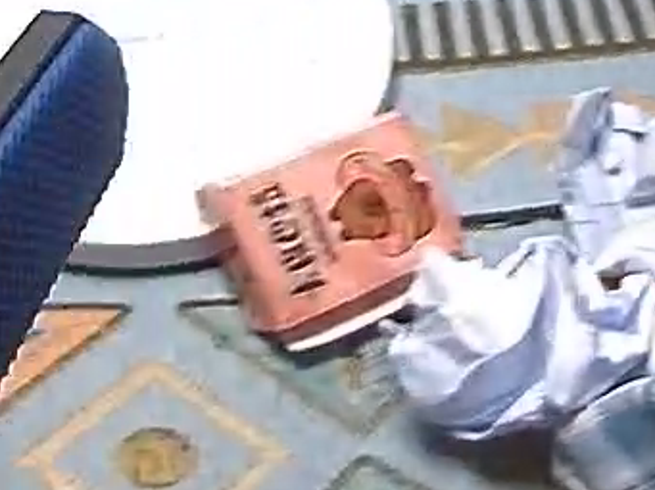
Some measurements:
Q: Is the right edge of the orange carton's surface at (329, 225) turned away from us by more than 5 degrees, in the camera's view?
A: yes
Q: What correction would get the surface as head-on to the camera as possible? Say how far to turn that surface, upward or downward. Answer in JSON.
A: {"turn": "down", "degrees": 1}
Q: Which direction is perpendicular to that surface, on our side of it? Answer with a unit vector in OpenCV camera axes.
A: (0.32, 0.00, -0.95)
